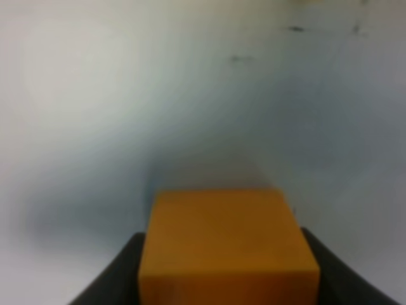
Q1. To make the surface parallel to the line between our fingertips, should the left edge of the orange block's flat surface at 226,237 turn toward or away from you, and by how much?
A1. 0°.

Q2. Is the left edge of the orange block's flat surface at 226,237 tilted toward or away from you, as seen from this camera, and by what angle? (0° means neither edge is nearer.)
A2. 5° toward.

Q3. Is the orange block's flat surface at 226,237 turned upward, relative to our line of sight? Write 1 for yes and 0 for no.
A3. 1

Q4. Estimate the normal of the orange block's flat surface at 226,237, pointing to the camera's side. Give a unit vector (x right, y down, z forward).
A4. (0.02, -0.92, -0.40)

